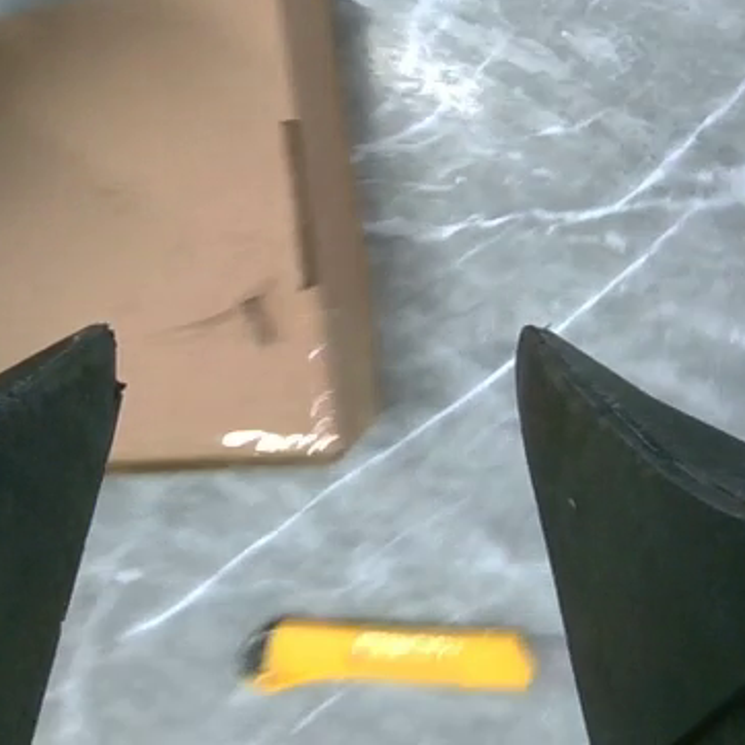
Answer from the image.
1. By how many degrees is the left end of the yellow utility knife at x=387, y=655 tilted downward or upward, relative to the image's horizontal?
up by 3 degrees
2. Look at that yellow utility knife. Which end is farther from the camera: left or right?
left
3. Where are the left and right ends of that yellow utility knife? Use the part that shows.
x=242, y=648 and x=534, y=662
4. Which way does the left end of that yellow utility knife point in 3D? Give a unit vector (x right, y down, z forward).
[-0.97, 0.04, 0.23]
